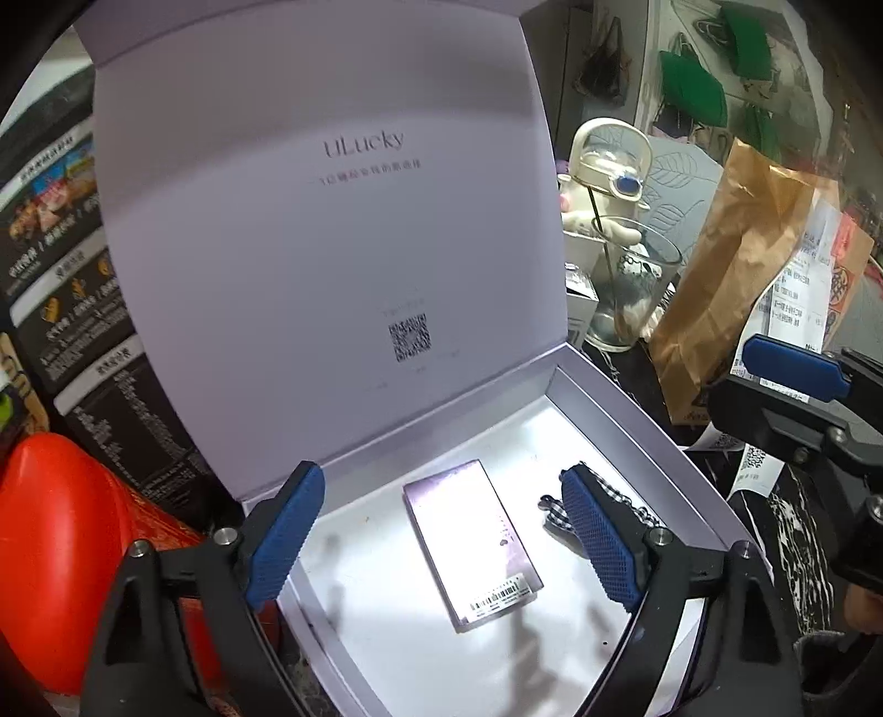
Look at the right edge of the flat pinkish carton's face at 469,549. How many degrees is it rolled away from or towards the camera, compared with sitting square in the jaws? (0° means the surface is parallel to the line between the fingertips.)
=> 0 degrees
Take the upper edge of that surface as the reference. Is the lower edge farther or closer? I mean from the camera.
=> Closer
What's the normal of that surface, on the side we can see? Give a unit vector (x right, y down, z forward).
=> [0.02, -0.68, -0.73]
